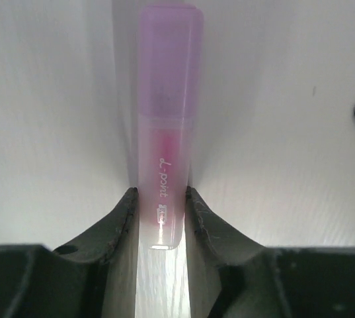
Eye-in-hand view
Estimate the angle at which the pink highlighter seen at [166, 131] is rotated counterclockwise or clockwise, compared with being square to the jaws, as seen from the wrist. CW by 2 degrees
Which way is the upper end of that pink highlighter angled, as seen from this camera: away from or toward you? toward
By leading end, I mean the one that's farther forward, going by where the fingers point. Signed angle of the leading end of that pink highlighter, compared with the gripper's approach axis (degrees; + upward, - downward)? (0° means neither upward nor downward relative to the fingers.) 66
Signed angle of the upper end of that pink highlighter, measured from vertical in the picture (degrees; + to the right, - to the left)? 2
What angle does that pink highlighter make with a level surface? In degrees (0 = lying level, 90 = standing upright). 2 degrees
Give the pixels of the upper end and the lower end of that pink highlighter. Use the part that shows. [169, 4] and [162, 249]
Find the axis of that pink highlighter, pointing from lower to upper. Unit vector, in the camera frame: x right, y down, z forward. x=0.04, y=-0.89, z=-0.45
